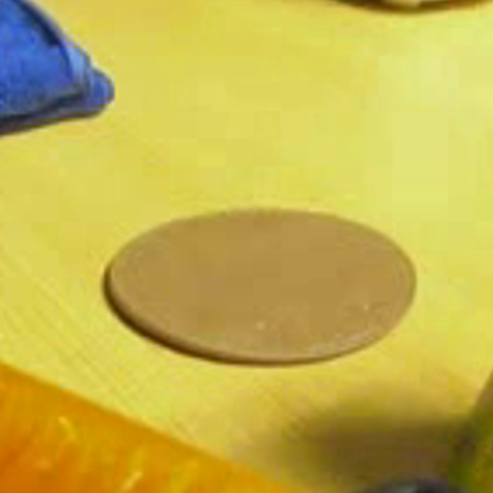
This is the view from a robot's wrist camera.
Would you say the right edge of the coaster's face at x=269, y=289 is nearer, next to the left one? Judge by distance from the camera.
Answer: no
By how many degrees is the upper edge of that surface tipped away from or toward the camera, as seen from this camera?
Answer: away by 59 degrees
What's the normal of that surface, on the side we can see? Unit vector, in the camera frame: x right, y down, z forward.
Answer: [0.11, -0.87, -0.48]
